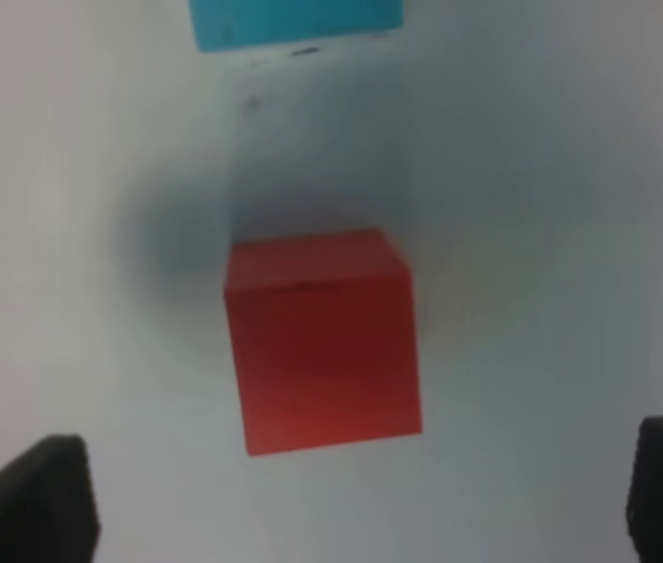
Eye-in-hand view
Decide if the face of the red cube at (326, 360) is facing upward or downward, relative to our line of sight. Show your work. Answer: Normal (right, down, forward): x=0.13, y=0.30, z=-0.95
Result: downward
